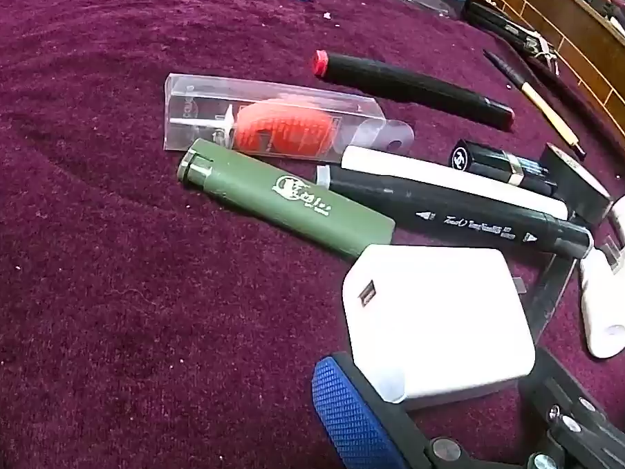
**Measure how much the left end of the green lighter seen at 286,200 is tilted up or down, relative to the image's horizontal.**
24 degrees up

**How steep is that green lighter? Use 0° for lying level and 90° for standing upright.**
2 degrees

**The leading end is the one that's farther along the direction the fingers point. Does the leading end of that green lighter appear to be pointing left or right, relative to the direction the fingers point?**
Left

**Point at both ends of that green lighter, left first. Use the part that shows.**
182,156 and 387,248

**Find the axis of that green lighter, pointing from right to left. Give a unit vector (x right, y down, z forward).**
[-0.91, -0.41, -0.03]

